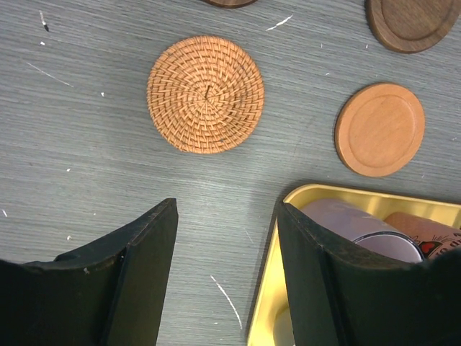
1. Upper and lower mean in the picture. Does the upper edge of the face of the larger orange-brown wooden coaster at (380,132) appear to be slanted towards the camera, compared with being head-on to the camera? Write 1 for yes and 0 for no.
1
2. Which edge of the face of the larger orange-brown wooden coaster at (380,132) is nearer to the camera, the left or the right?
The left edge
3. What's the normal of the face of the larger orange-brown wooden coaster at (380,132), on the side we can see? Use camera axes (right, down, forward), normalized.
(0.13, 0.25, -0.96)
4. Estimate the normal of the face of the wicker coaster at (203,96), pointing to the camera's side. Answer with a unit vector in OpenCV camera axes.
(0.12, 0.26, -0.96)
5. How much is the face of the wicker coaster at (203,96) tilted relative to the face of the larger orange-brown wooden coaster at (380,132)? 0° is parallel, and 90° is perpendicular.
1 degree
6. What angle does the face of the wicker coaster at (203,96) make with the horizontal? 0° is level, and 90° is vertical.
1 degree
